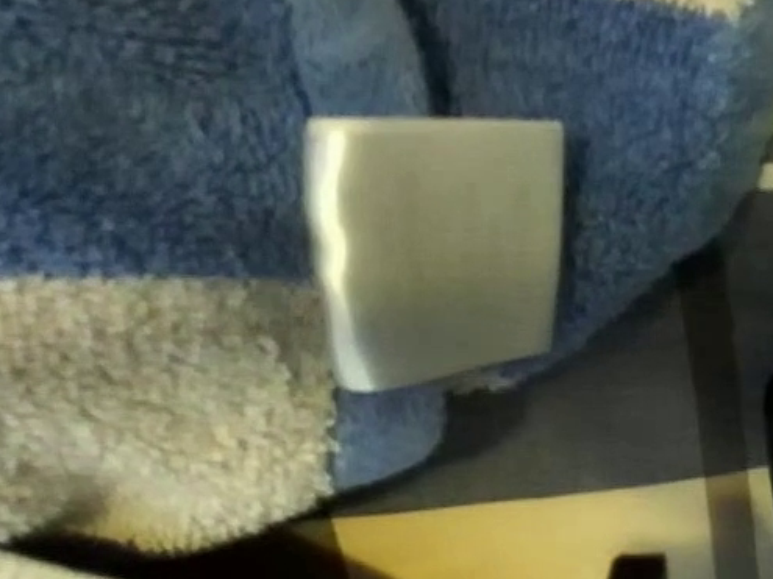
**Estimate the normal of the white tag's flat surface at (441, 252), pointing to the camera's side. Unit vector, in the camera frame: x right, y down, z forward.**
(0.27, 0.29, -0.92)

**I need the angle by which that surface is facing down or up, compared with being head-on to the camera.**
down by 16 degrees

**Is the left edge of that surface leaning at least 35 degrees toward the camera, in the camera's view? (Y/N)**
N

